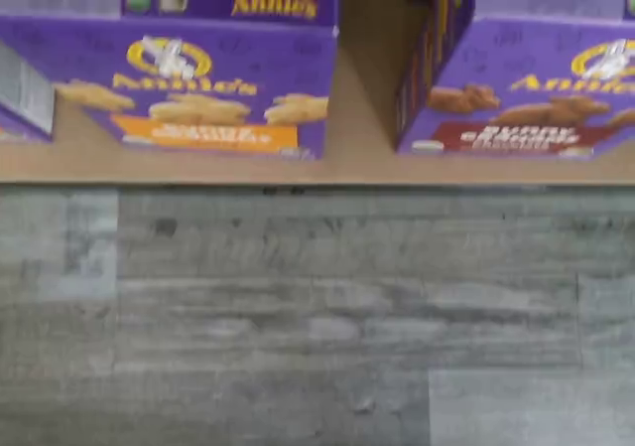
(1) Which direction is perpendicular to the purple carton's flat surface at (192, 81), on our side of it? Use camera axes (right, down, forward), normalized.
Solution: [-0.03, 0.99, -0.15]
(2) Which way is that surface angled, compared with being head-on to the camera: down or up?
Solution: down
